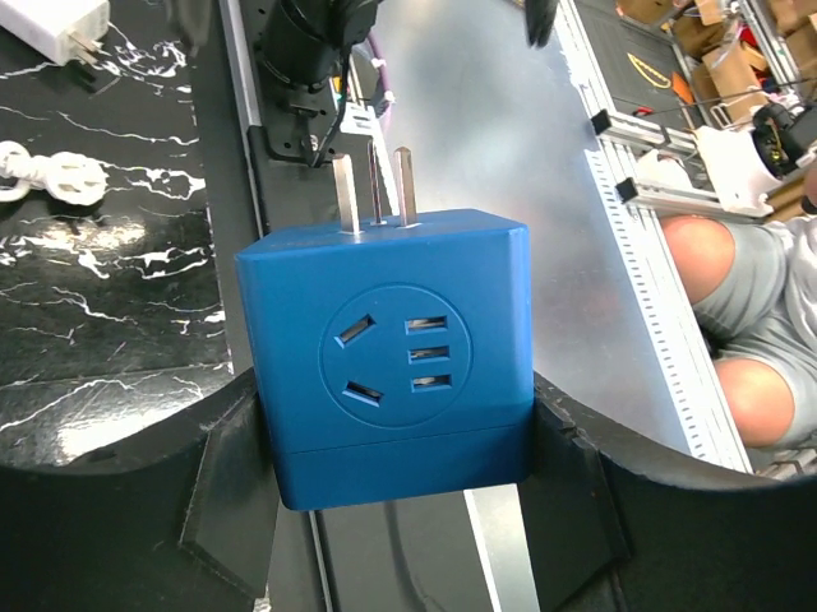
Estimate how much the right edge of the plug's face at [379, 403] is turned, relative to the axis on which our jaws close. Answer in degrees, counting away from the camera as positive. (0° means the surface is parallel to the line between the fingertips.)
5

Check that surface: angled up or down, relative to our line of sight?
down

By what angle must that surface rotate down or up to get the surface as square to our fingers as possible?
turn it down by 33 degrees

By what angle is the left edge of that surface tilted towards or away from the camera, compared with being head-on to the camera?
towards by 2 degrees

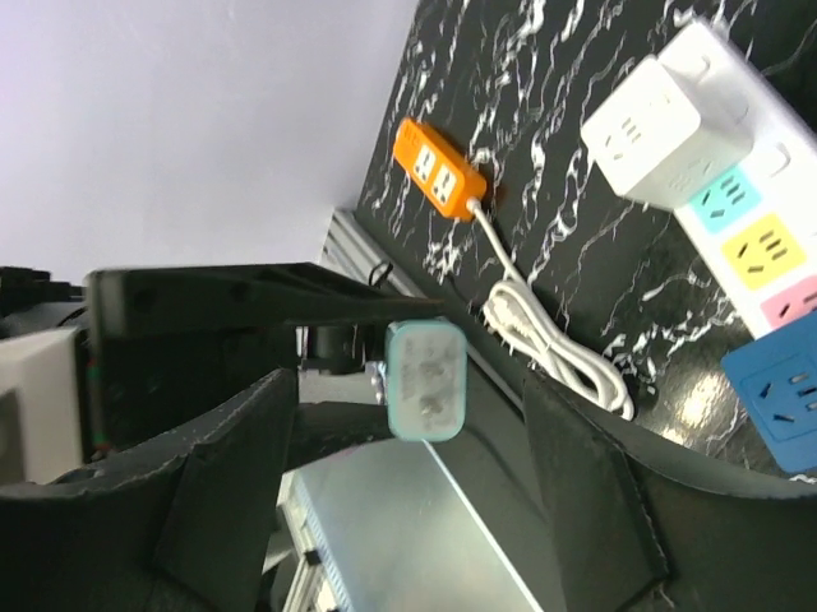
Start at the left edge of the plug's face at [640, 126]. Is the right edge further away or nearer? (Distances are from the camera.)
nearer

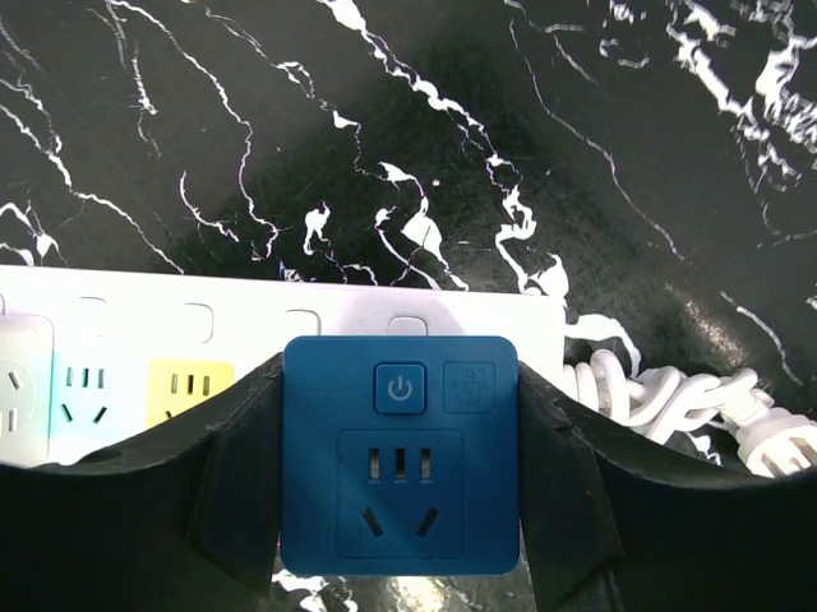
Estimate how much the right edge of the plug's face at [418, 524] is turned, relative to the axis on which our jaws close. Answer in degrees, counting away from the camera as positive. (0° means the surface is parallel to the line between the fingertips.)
1

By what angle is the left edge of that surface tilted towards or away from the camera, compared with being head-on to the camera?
towards by 2 degrees

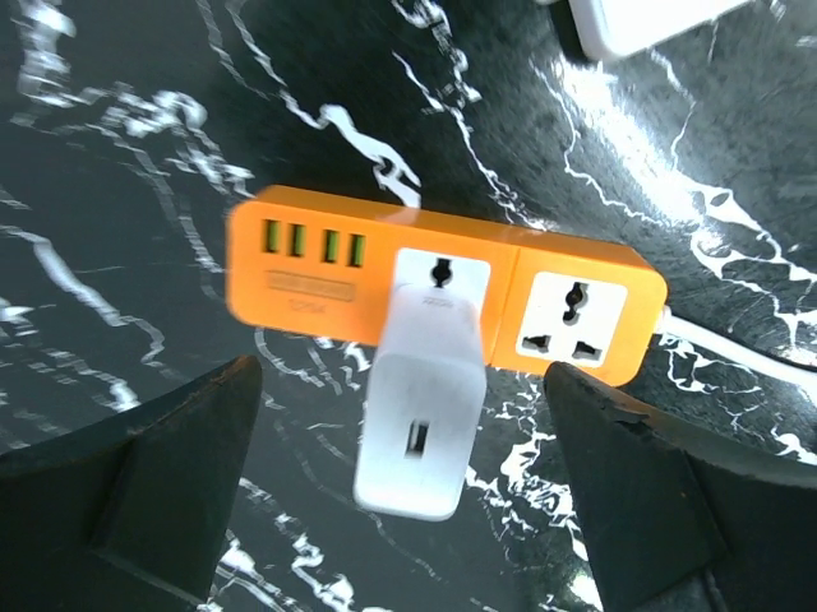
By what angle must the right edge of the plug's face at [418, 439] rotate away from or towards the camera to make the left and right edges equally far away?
turn it away from the camera by 3 degrees

